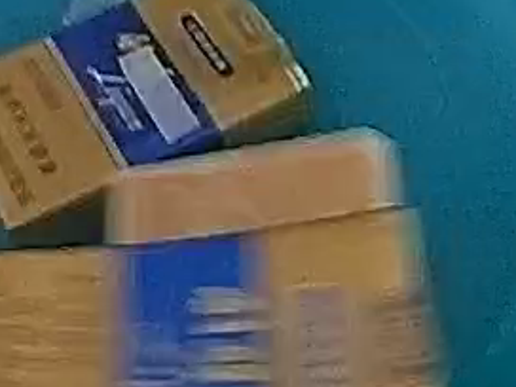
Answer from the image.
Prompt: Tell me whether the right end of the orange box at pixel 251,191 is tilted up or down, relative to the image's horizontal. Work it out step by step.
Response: Ends: right 399,163; left 102,212
Result: Up.

